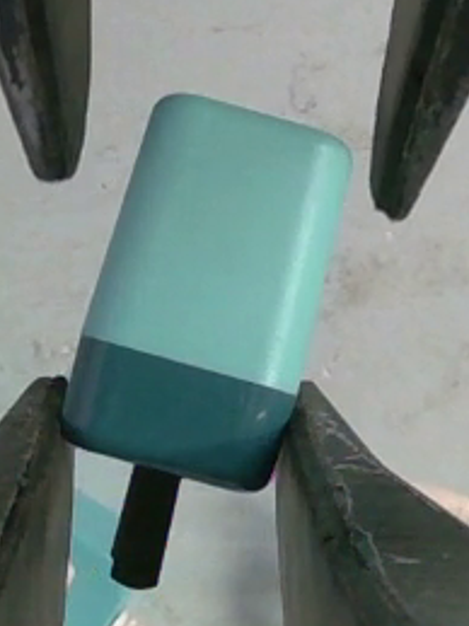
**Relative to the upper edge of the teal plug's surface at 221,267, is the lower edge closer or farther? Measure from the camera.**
Closer

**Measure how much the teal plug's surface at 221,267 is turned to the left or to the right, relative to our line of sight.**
To the right by 4 degrees

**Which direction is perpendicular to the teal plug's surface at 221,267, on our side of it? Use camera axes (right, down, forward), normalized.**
(0.08, -0.12, -0.99)

